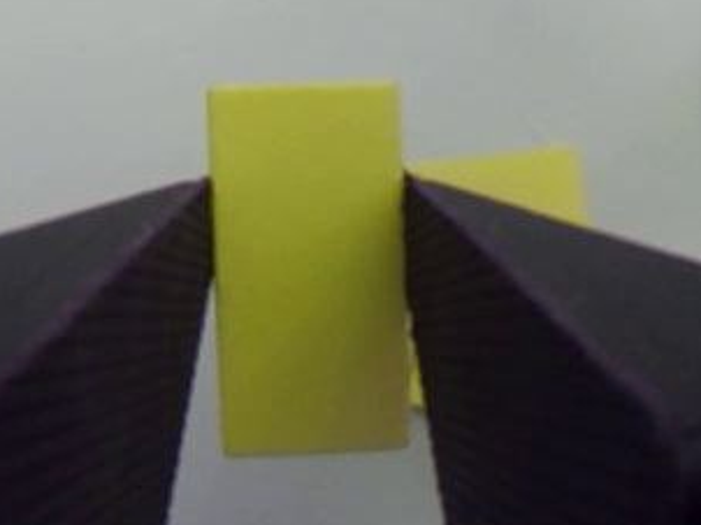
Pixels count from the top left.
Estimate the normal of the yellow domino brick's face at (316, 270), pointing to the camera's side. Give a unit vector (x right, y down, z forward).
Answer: x=0.12, y=0.17, z=-0.98
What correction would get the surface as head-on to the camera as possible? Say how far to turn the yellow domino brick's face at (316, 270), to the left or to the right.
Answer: turn it left by 5°
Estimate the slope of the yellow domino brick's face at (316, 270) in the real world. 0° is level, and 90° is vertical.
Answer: 12°
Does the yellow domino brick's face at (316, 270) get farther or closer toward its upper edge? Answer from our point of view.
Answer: closer
